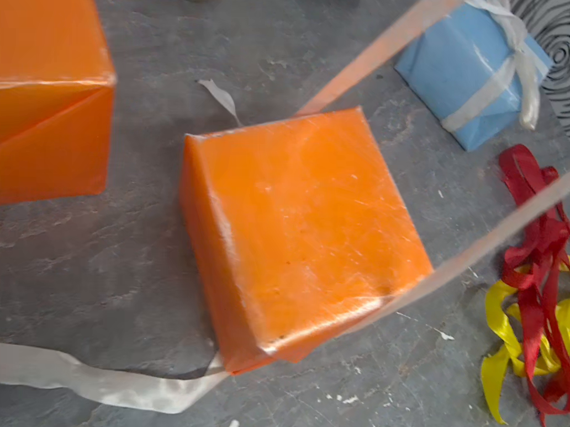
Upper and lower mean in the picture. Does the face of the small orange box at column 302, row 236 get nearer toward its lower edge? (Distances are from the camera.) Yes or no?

yes

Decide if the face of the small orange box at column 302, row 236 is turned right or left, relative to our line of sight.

right

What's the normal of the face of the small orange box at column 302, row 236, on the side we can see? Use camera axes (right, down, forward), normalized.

(0.41, -0.41, -0.82)

